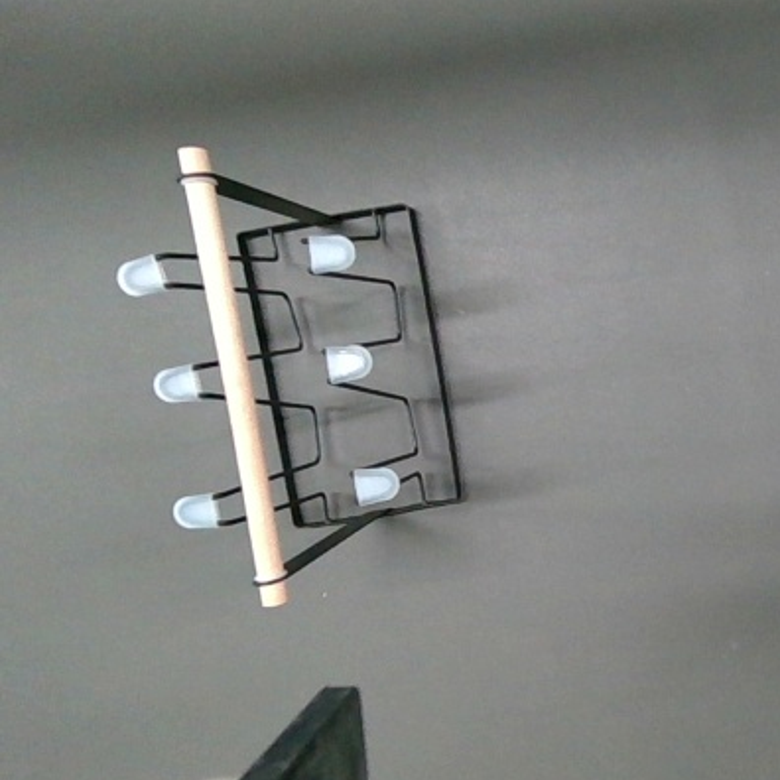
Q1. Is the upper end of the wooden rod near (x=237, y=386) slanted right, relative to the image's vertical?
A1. no

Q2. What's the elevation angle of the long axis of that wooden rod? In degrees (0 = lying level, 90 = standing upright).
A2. 2 degrees

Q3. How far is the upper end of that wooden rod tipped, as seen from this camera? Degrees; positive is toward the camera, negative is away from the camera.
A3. -5

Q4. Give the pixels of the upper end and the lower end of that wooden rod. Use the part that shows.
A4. (x=194, y=148) and (x=278, y=605)

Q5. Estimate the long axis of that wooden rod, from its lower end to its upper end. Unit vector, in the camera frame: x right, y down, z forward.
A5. (-0.15, -0.99, 0.05)

